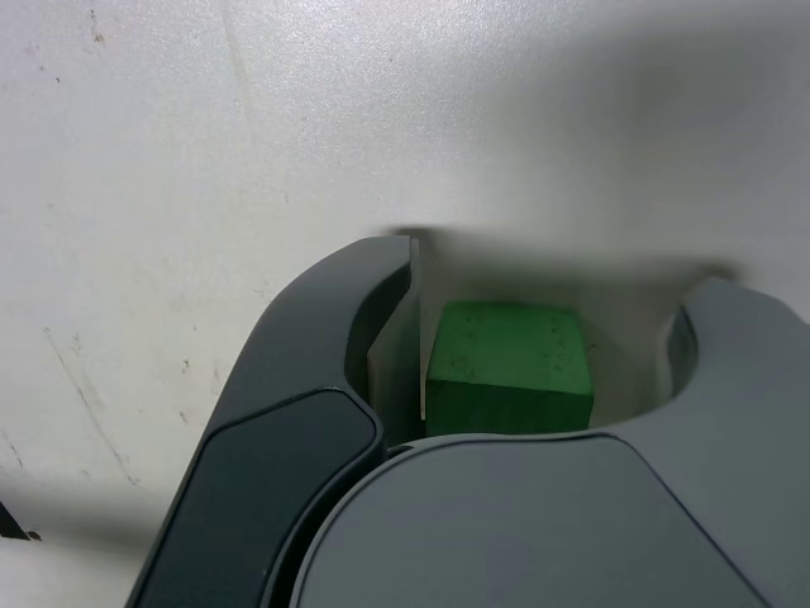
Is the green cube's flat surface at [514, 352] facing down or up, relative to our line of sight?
up
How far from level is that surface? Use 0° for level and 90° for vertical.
89°
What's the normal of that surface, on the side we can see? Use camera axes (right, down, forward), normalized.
[-0.01, -0.87, -0.49]
